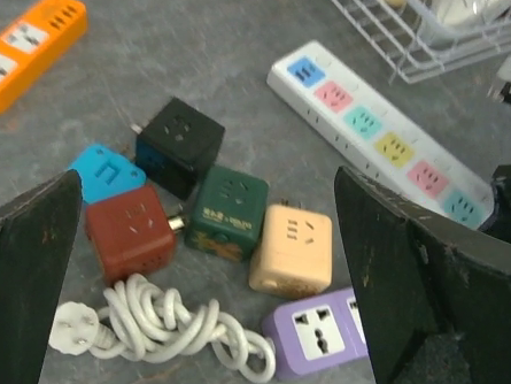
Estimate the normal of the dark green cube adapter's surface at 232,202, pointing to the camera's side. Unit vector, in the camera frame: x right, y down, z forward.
x=0.23, y=-0.45, z=-0.86
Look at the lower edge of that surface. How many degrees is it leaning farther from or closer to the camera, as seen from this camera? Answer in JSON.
{"direction": "closer", "degrees": 26}
